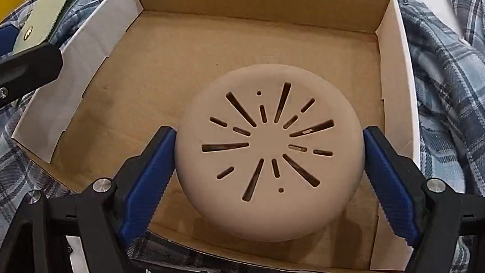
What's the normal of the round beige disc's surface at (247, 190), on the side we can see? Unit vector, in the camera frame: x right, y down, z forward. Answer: [-0.12, -0.40, -0.91]
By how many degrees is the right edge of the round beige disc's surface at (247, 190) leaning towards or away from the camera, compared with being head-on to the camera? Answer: towards the camera by 6 deg
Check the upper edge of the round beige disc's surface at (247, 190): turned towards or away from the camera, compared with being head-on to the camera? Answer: away from the camera
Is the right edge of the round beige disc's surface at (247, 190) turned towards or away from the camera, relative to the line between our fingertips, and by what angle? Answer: towards the camera by 2 deg
